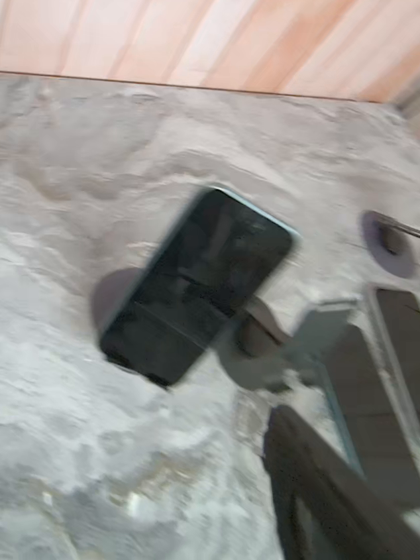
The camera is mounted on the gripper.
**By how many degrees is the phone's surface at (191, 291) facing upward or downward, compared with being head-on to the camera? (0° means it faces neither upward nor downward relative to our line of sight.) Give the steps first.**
Normal (right, down, forward): x=0.09, y=0.58, z=-0.81
Result: 37° down

